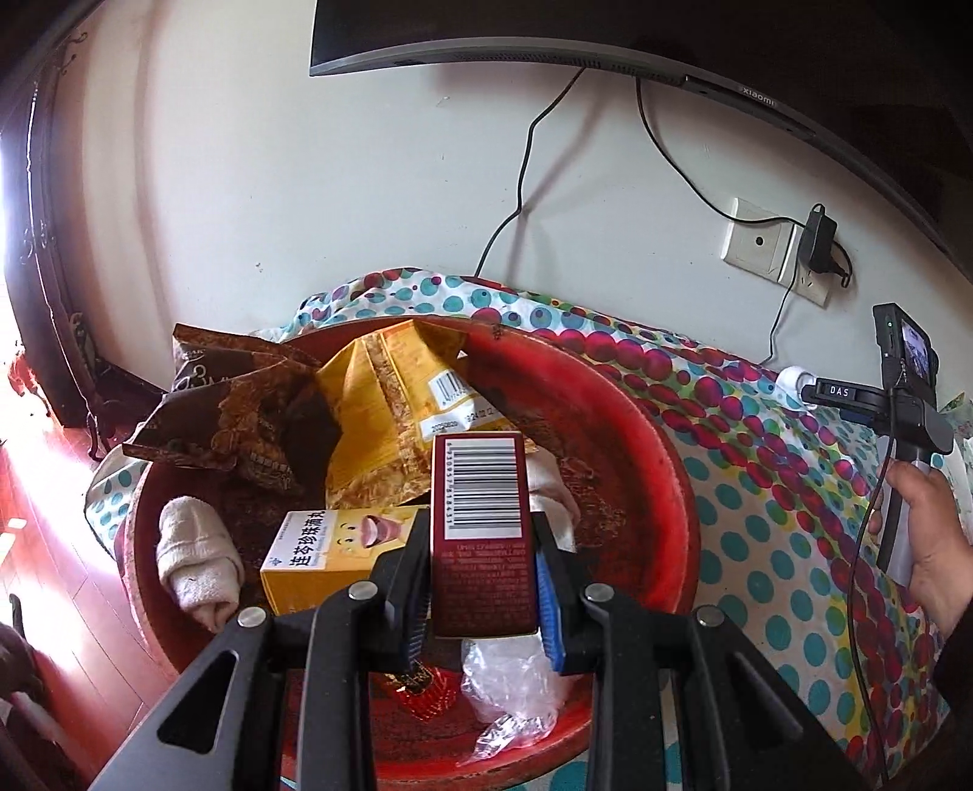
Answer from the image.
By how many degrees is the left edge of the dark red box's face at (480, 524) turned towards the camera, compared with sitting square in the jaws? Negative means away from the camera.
-2
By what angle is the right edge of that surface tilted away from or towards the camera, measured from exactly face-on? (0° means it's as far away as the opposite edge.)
towards by 1°
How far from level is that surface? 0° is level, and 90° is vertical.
15°
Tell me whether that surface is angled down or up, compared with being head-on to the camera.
up
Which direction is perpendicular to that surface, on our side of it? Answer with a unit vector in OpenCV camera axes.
(-0.01, -0.63, -0.78)
